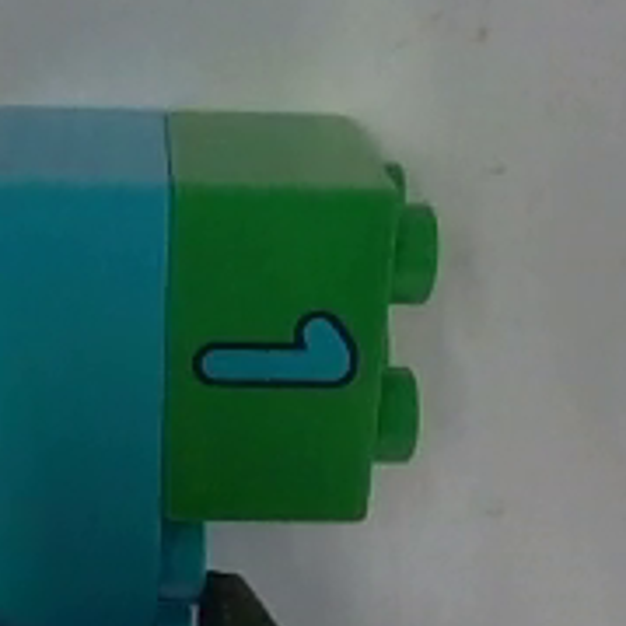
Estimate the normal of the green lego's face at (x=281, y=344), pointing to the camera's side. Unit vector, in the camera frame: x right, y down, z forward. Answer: (0.19, 0.32, -0.93)
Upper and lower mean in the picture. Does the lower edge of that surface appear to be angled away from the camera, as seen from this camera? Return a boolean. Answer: True
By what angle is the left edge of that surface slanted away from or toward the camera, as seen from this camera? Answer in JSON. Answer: {"direction": "toward", "degrees": 10}
